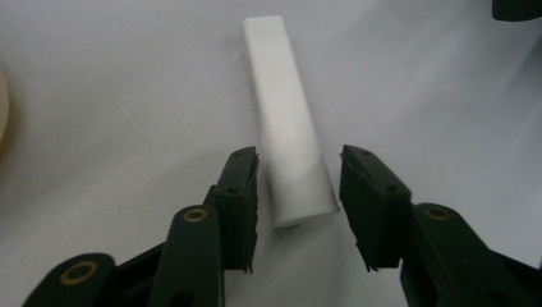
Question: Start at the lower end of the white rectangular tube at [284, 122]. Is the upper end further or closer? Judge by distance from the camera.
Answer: Further.

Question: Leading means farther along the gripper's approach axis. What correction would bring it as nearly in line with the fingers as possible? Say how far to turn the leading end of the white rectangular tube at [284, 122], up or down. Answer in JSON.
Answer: {"turn": "down", "degrees": 54}

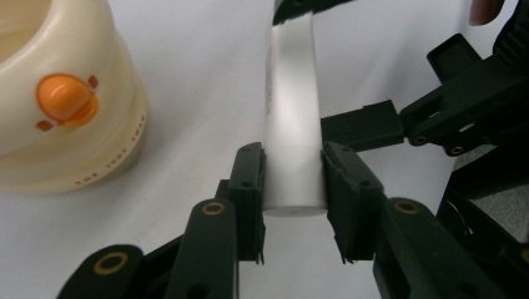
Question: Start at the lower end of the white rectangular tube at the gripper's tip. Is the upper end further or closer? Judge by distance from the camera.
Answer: Further.

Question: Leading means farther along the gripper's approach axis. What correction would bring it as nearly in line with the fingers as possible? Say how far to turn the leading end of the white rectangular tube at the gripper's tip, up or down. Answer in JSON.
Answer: {"turn": "down", "degrees": 52}

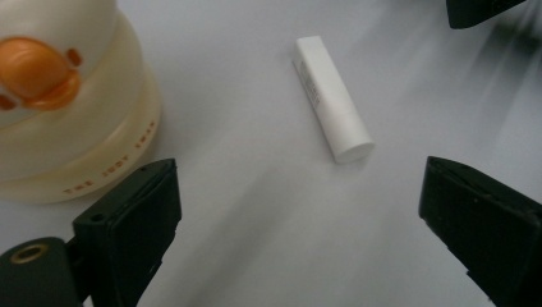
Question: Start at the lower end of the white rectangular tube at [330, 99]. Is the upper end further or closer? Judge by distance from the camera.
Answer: Further.

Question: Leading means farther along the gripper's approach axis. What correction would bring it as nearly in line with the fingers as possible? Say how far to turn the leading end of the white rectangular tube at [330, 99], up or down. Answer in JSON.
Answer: {"turn": "down", "degrees": 47}

